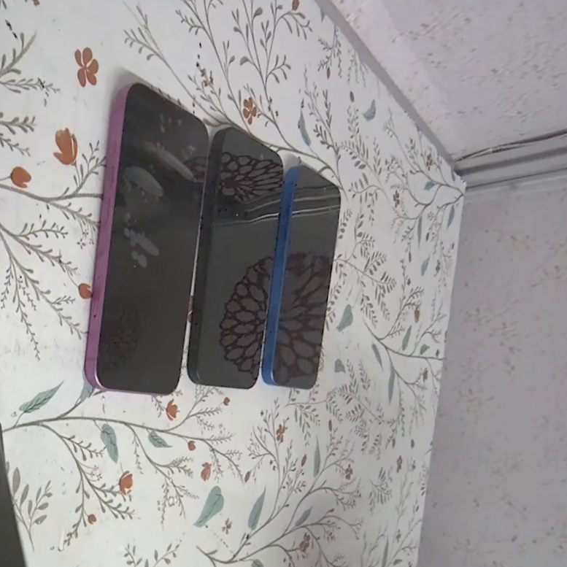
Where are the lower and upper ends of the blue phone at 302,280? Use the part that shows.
286,387 and 318,163
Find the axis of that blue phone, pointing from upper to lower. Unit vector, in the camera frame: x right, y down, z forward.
(-0.09, 0.98, -0.19)
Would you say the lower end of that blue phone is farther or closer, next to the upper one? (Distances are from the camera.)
Closer
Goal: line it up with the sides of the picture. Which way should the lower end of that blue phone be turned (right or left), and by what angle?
Turn it 8 deg right
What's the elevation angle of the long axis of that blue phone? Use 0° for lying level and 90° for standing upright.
2 deg
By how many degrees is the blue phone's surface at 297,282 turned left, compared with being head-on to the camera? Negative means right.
-64
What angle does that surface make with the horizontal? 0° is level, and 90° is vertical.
2 deg
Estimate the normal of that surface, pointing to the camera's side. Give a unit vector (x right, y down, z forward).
(0.89, -0.01, -0.46)
